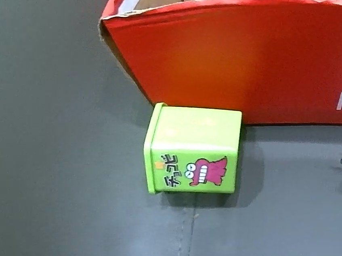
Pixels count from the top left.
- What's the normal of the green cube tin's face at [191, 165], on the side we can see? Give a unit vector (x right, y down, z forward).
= [-0.21, 0.42, -0.88]
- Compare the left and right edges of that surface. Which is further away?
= Left.
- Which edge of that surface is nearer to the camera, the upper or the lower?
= Upper.
